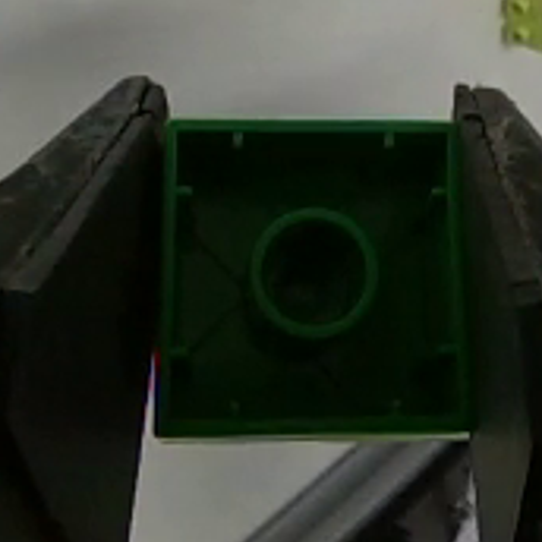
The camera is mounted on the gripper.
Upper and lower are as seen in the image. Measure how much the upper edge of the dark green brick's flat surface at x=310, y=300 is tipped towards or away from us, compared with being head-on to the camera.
6 deg away from us
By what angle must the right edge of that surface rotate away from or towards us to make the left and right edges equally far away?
Turn it 8 deg towards us
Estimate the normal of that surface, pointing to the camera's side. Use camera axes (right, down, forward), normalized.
(0.10, -0.13, -0.99)
